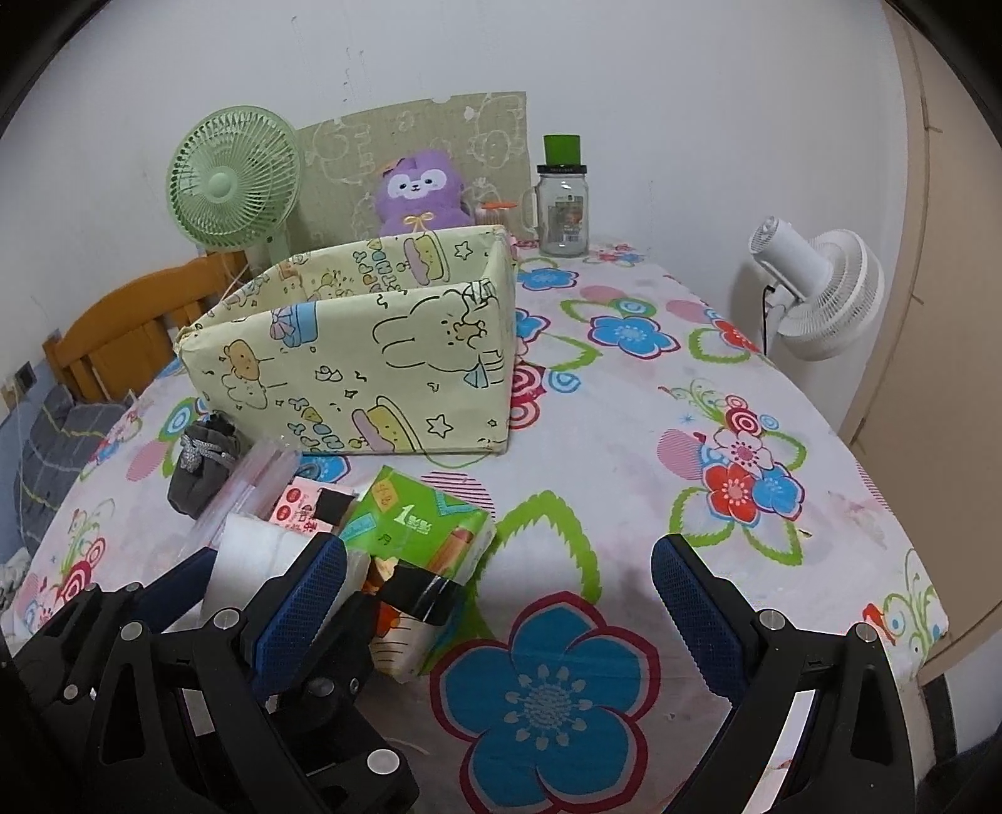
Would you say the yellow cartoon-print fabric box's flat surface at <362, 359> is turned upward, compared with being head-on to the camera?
No.

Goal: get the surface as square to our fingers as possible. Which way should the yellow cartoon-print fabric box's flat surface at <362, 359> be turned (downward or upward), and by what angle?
Turn it 26 deg up.

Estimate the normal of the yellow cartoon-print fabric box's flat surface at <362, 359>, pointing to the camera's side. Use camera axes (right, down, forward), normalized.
[0.00, 0.61, -0.79]

